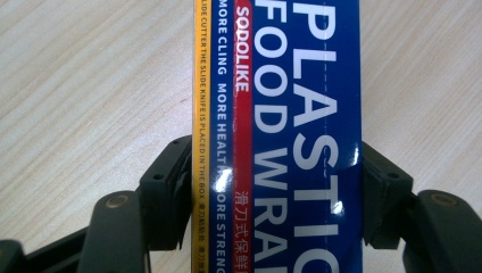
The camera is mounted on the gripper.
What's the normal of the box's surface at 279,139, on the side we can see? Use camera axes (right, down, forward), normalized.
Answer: x=0.11, y=-0.03, z=-0.99
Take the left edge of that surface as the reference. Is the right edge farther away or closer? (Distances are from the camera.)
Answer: Farther away.
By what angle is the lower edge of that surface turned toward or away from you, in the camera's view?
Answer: Toward by 1°.
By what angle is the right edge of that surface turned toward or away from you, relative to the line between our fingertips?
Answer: Away by 6°.
